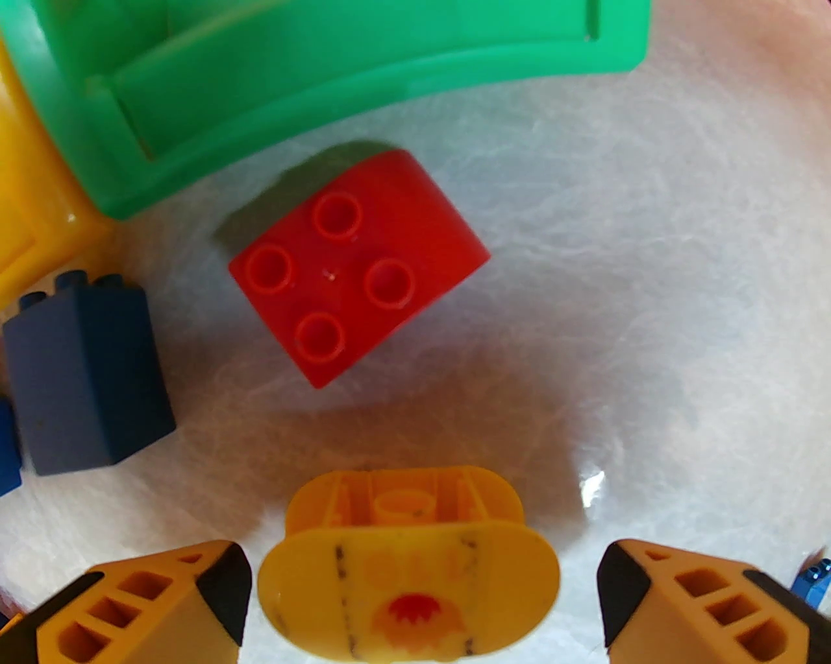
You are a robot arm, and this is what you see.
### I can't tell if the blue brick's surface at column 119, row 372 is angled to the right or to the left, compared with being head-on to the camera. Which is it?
right

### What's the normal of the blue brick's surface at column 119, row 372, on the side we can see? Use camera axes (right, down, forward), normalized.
(0.98, -0.22, 0.04)

